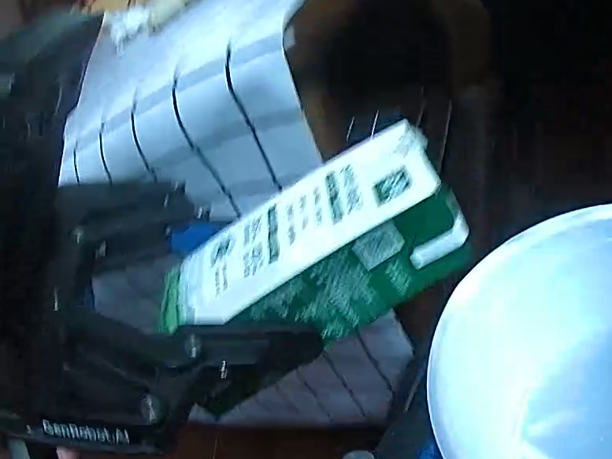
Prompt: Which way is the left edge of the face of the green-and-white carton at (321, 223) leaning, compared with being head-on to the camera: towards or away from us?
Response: Away

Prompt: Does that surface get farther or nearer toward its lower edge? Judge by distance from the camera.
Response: Nearer

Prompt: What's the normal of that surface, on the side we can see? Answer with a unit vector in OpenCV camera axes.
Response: [-0.54, -0.66, -0.53]

